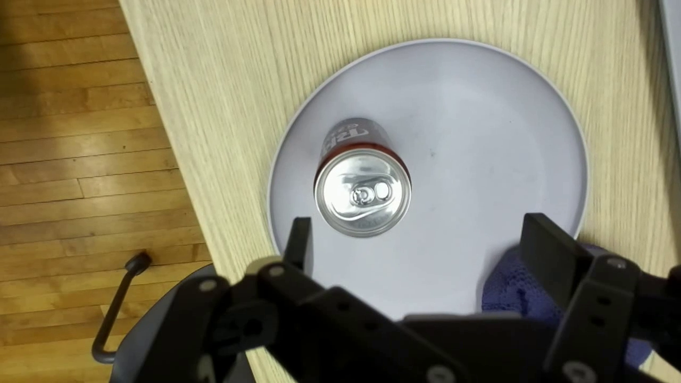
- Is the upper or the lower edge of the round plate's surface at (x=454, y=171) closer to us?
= upper
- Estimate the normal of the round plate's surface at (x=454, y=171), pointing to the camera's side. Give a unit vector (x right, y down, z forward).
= (0.03, 0.36, -0.93)
